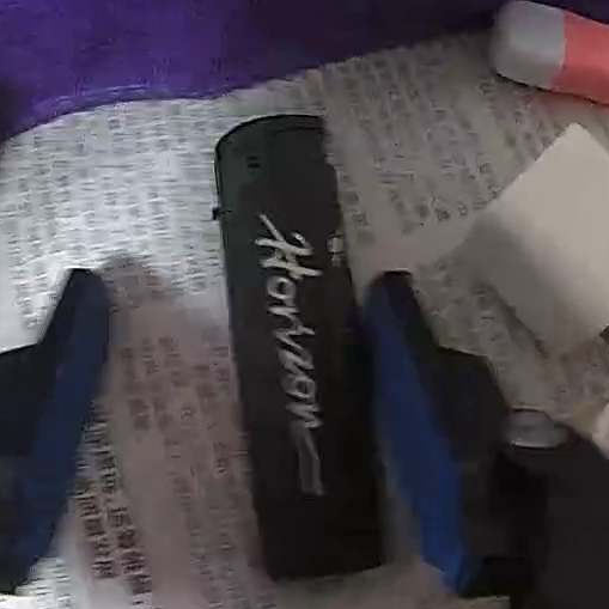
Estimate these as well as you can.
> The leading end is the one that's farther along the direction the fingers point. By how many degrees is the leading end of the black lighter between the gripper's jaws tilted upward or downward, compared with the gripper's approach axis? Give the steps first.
Ends: upper (262, 117); lower (333, 575)
Axis, lower to upper (right, down, forward): (-0.16, -0.96, 0.23)
Fingers: (-0.10, -0.52, 0.85)
Result: 45 degrees up
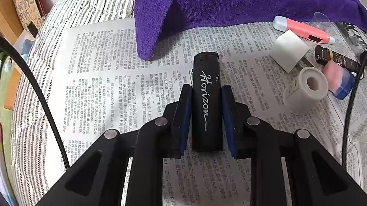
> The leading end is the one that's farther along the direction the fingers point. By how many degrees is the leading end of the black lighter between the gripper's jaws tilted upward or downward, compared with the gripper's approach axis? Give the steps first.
Ends: upper (206, 51); lower (207, 152)
Axis, lower to upper (right, down, forward): (0.04, -0.97, 0.23)
Fingers: (0.11, -0.57, 0.82)
Result: 42 degrees up
